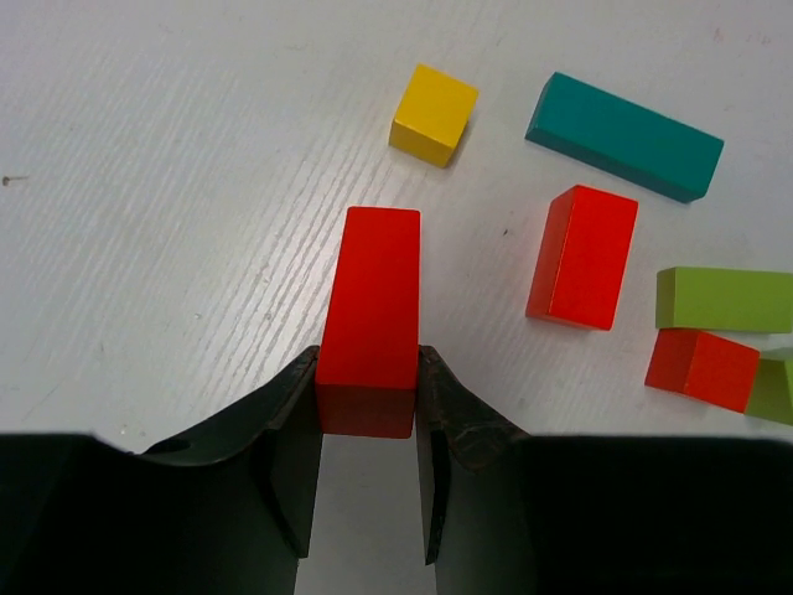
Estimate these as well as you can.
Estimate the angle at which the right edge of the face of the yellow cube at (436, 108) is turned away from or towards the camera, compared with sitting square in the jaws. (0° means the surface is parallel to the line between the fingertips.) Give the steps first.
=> Normal (right, down, forward): x=0.06, y=-0.03, z=-1.00
Line between the fingertips: x=1.00, y=0.00, z=0.01
Result: Away by 3 degrees.
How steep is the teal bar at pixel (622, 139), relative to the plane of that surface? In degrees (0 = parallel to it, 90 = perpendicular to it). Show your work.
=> Ends: left (538, 100); right (714, 180)
Axis, right to left (right, down, forward): x=-0.92, y=-0.39, z=-0.06
Other normal: x=0.06, y=-0.03, z=-1.00
Result: 1 degree.
